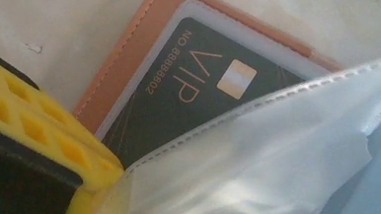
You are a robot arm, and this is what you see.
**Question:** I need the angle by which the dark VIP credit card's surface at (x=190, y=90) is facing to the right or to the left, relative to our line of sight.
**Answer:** to the left by 5°

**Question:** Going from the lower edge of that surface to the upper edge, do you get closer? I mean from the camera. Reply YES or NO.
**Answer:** NO

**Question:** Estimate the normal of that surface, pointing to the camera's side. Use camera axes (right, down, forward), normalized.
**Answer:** [-0.08, -0.12, -0.99]

